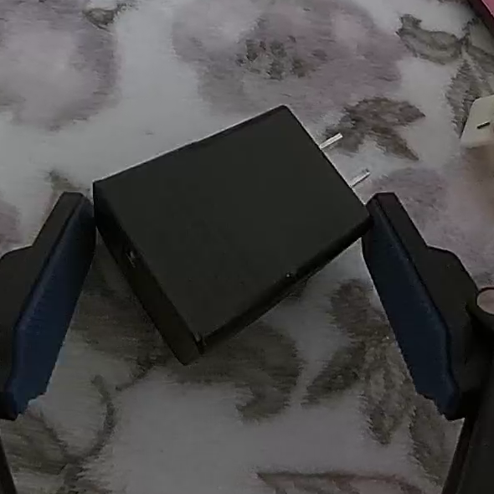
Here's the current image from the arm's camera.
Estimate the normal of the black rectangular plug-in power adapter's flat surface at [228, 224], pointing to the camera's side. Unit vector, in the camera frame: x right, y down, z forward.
x=0.18, y=-0.36, z=-0.92
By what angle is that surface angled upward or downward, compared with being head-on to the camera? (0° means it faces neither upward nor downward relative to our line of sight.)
Up by 24 degrees.
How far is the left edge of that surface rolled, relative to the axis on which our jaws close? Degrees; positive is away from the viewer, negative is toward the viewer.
-8
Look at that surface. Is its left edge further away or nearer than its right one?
Nearer.
